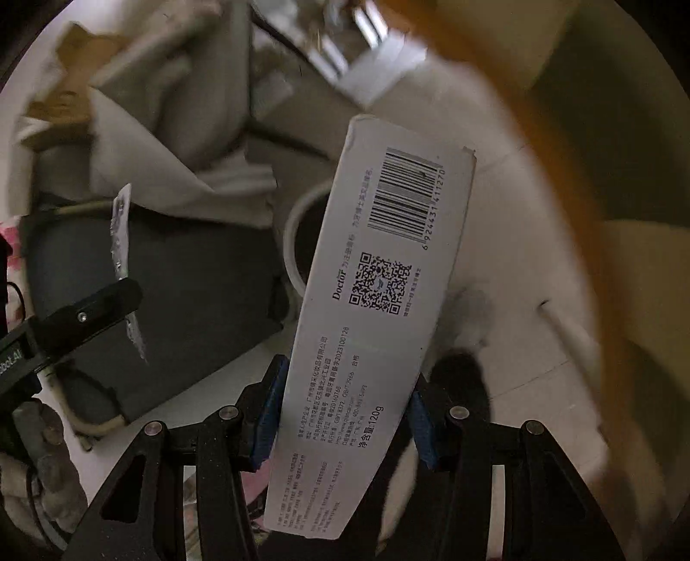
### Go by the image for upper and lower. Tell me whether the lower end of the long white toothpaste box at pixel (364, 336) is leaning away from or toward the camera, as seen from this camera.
away

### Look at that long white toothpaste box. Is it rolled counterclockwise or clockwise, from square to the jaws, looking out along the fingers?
clockwise

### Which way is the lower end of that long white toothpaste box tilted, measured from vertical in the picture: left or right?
left

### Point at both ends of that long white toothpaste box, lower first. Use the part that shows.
(298, 540) and (416, 125)

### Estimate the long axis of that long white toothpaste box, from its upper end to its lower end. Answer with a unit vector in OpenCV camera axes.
[-0.24, 0.97, 0.10]

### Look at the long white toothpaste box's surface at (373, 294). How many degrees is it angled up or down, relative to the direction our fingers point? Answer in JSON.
{"direction": "up", "degrees": 6}

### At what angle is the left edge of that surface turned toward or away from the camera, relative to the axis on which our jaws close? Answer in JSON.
{"direction": "none", "degrees": 0}

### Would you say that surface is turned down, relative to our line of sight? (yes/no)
yes

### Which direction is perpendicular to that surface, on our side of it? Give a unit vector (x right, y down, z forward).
[0.01, 0.12, -0.99]

